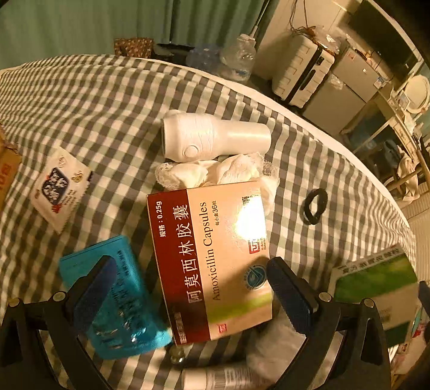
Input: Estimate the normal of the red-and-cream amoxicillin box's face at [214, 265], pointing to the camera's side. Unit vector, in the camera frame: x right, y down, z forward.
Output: [0.22, -0.11, -0.97]
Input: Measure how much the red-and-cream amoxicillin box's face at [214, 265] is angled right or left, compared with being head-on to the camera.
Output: 13 deg right.
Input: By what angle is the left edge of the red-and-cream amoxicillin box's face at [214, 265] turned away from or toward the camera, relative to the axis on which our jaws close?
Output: 5 deg toward.
